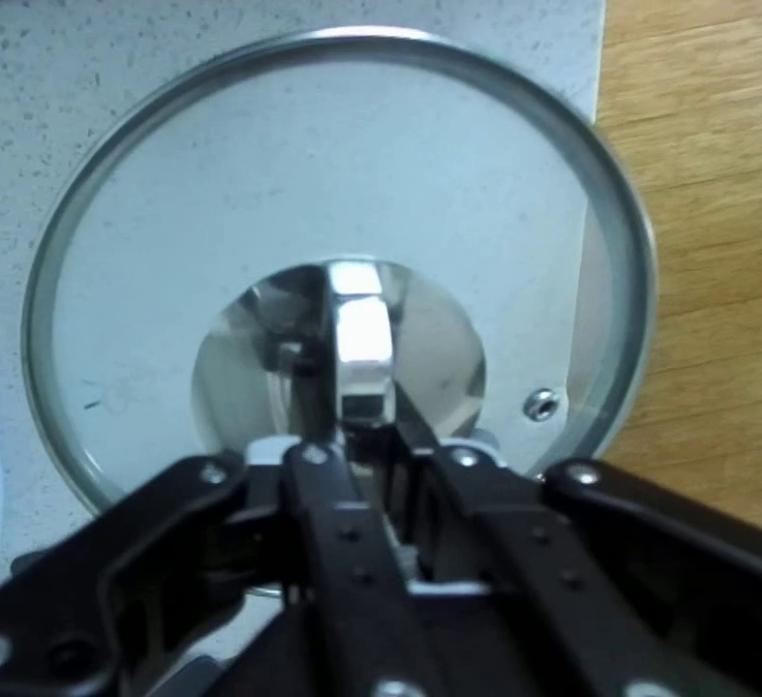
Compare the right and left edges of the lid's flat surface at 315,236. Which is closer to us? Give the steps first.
Normal (right, down, forward): x=0.24, y=0.37, z=-0.90
Result: Left
